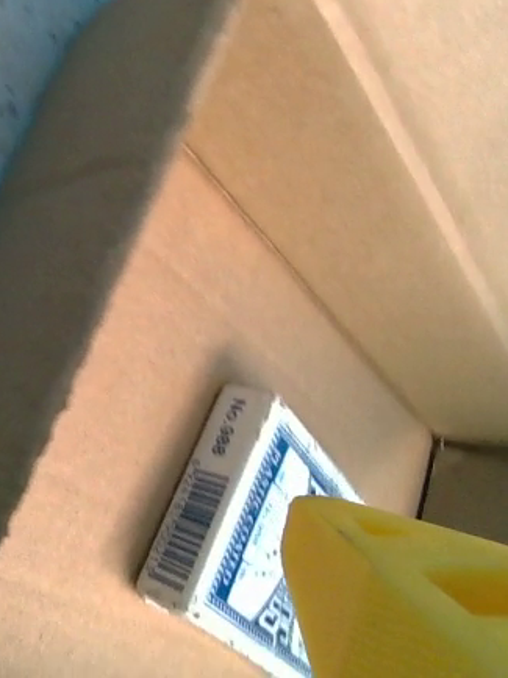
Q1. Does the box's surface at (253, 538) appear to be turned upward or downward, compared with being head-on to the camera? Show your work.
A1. Normal (right, down, forward): (0.82, 0.08, -0.57)
Result: Down

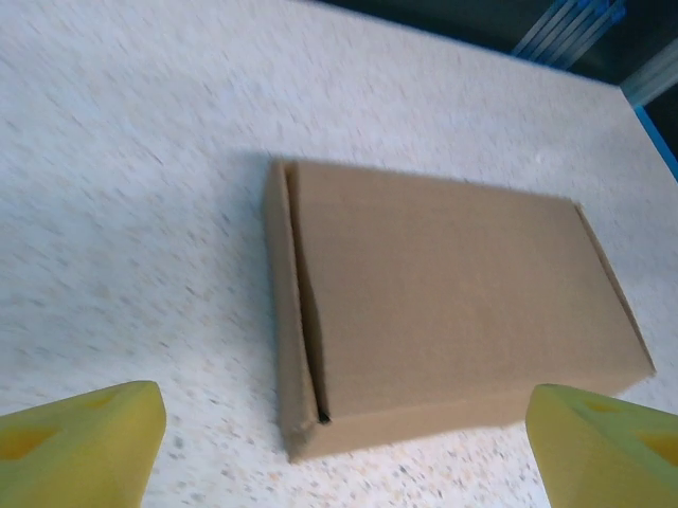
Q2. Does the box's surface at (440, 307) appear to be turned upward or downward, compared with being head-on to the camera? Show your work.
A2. Normal (right, down, forward): (0.39, -0.44, -0.80)
Result: Up

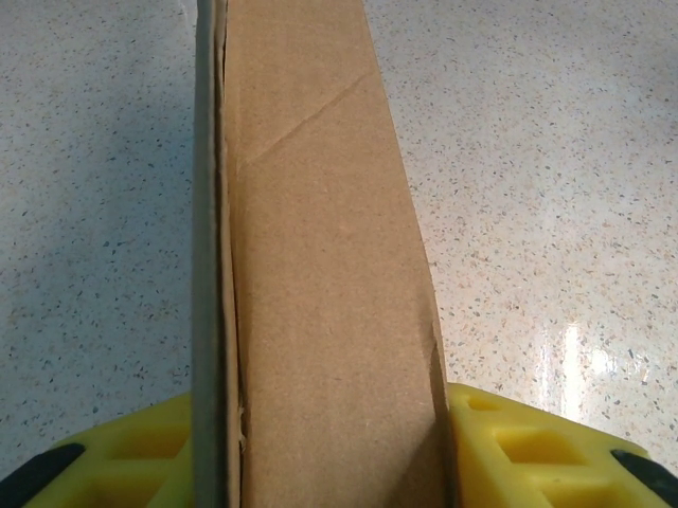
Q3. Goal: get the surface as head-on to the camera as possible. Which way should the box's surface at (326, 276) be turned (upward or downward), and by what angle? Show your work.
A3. Normal (right, down, forward): (0.18, -0.47, -0.86)
Result: Turn it 25° down

